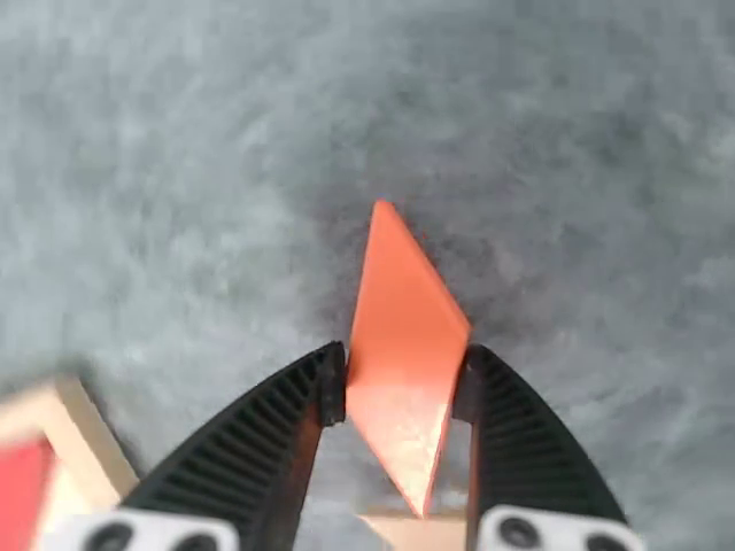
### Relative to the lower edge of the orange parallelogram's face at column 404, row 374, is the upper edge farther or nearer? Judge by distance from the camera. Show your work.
Normal (right, down, forward): [-0.38, 0.17, -0.91]
Result: nearer

